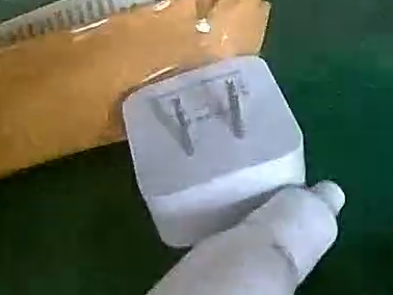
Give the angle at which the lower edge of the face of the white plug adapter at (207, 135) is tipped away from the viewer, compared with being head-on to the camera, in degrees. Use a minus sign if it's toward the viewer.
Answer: -48
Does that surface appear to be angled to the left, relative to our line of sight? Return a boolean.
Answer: True
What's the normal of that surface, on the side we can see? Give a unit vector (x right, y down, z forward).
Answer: (-0.24, -0.71, -0.66)
